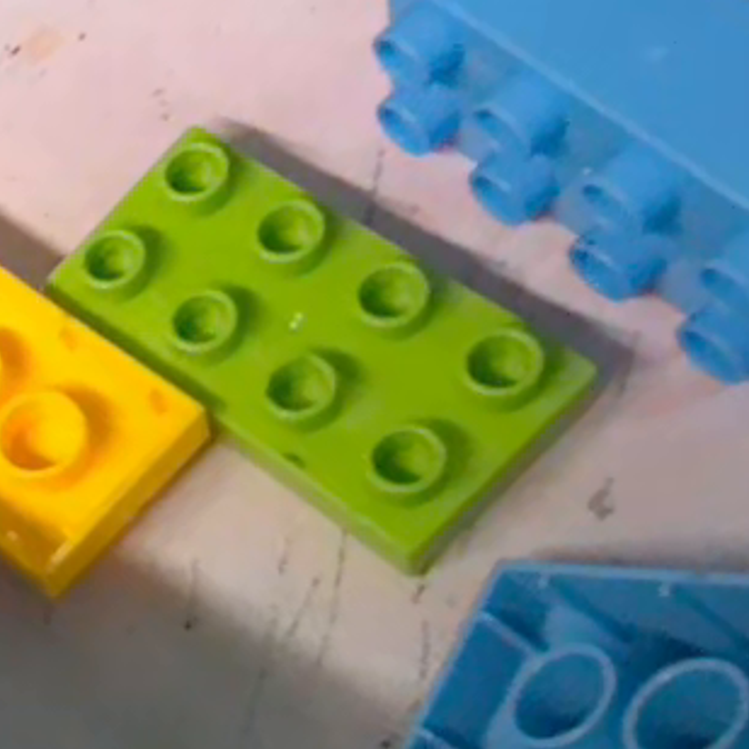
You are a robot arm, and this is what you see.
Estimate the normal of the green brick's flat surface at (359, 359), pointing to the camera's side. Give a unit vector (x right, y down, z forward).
x=-0.01, y=-0.43, z=-0.90
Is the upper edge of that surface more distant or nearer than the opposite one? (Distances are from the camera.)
More distant.
